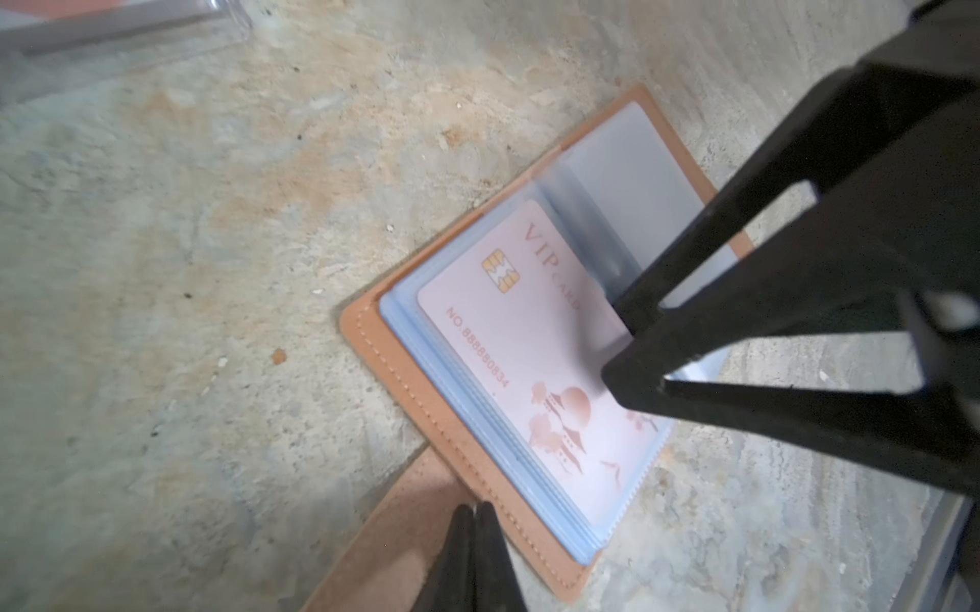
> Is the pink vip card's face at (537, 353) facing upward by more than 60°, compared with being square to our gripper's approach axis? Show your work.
Normal (right, down, forward): [0.40, -0.22, -0.89]
Fingers: [-0.04, -0.42, 0.91]
Result: No
